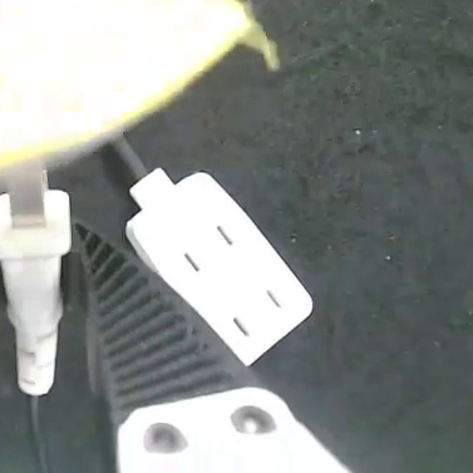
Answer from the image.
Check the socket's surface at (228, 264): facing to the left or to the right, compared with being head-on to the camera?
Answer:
to the right
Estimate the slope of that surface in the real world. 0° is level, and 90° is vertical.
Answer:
5 degrees
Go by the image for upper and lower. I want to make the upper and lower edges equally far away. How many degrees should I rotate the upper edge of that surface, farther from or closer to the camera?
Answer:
turn it closer to the camera by 3 degrees
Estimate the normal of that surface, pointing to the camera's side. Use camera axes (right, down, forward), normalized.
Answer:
x=0.28, y=-0.10, z=-0.95
